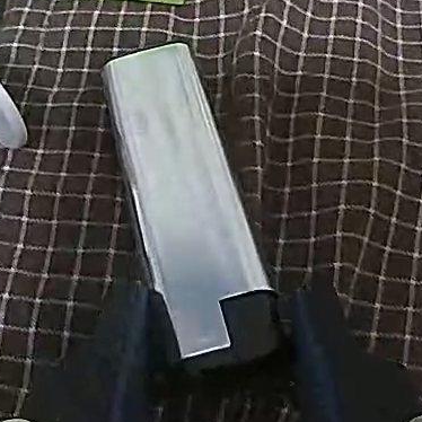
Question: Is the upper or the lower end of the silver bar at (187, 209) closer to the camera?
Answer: lower

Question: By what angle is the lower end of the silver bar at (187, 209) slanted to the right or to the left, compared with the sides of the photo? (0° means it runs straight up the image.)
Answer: right by 17°

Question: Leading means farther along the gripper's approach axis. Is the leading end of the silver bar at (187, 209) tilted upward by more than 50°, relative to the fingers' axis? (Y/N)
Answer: N

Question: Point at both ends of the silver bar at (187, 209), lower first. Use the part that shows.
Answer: (236, 366) and (140, 50)

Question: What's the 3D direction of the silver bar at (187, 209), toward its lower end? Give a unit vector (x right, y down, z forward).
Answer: [0.27, 0.84, -0.46]

